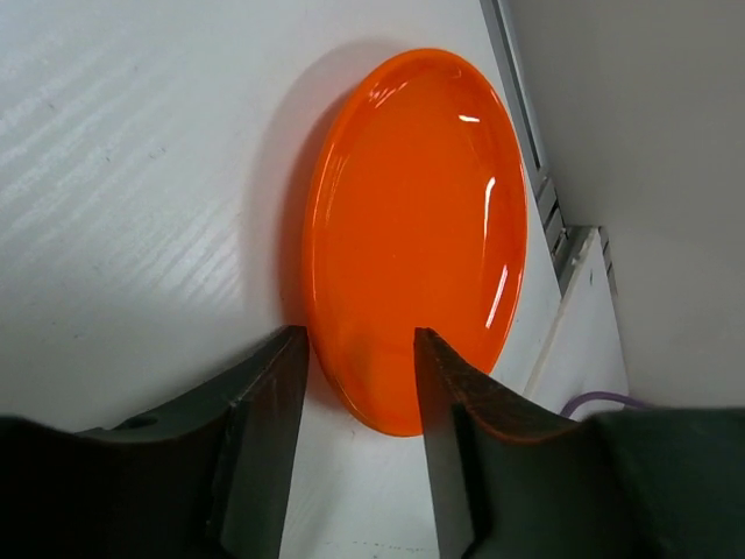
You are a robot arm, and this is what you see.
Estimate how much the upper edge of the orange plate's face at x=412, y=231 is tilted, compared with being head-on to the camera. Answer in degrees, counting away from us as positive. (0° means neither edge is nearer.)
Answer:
-5
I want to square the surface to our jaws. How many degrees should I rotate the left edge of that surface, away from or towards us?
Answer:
turn it 48 deg away from us
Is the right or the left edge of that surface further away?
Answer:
the right edge
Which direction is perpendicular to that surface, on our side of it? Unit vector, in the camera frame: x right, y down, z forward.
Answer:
x=0.74, y=0.12, z=-0.67
